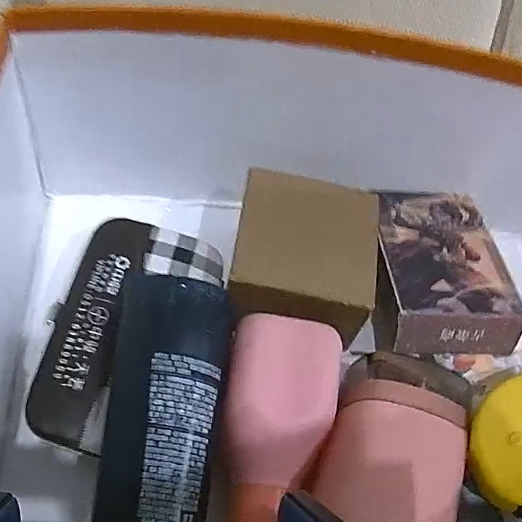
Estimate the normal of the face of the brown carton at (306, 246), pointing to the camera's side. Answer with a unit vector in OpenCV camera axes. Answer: x=0.14, y=-0.49, z=-0.86
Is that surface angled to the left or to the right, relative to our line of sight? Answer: right
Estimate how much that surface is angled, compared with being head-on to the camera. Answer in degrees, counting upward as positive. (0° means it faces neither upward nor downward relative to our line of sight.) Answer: 31
